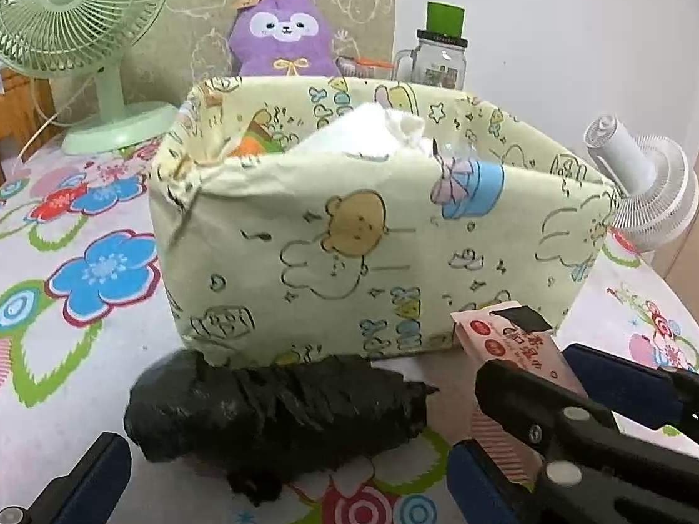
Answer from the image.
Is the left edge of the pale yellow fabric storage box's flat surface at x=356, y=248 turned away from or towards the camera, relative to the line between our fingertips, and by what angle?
Towards by 7°.
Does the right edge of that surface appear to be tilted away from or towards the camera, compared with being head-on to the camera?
Away.
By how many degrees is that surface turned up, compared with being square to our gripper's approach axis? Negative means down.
-33
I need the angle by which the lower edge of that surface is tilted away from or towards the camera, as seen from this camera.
Away by 38°.
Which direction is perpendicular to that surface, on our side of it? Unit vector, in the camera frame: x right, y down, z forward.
[0.25, 0.62, -0.75]
